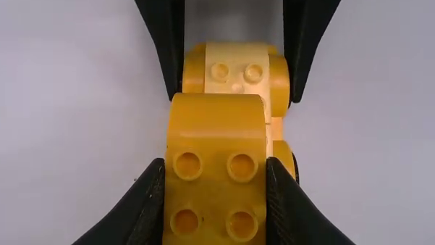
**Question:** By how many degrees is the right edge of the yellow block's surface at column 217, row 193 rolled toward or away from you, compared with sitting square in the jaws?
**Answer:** toward me by 1 degree

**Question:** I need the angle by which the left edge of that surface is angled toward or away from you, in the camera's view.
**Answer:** toward me by 1 degree

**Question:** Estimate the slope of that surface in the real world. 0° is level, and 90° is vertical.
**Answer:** 1 degree

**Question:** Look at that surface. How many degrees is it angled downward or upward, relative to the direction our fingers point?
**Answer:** upward by 43 degrees

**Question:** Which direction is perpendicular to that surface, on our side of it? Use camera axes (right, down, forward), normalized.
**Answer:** x=0.01, y=-0.12, z=-0.99

